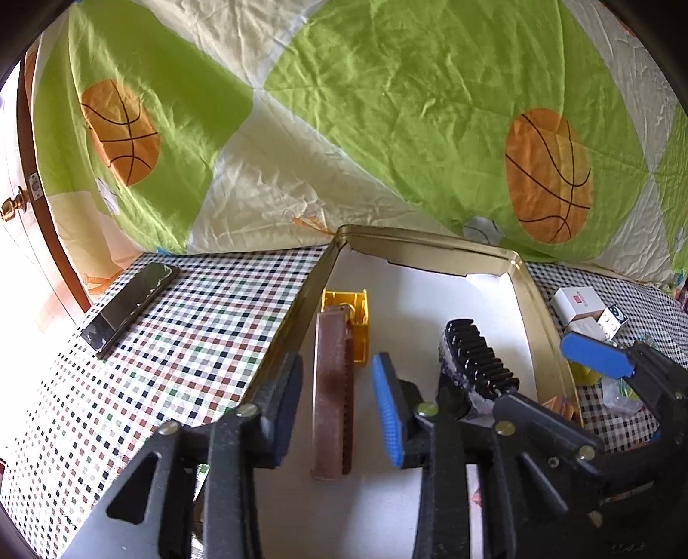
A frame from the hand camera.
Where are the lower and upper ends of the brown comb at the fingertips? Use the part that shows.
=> [332, 480] and [336, 304]
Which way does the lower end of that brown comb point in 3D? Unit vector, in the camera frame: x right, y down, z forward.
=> (-0.01, 0.90, -0.44)
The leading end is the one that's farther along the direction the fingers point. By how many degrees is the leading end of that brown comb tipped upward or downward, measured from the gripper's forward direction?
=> Up by 52 degrees.
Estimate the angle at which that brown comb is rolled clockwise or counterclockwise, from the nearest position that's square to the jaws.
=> CW by 1 degree.
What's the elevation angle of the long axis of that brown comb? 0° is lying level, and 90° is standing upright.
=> 26 degrees.
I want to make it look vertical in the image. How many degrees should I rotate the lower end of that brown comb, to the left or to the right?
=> Turn it right by 1 degree.
